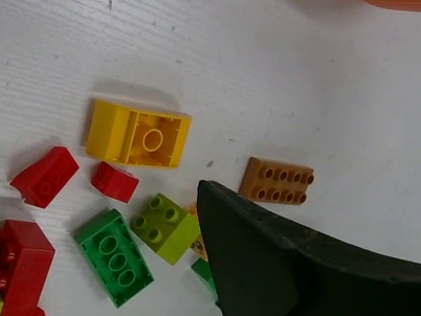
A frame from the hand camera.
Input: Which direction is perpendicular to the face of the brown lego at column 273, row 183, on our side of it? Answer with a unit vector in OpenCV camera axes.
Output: x=0.64, y=0.26, z=-0.73
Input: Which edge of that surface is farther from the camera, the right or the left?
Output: The right edge.
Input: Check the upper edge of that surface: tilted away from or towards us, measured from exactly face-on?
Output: Towards us.
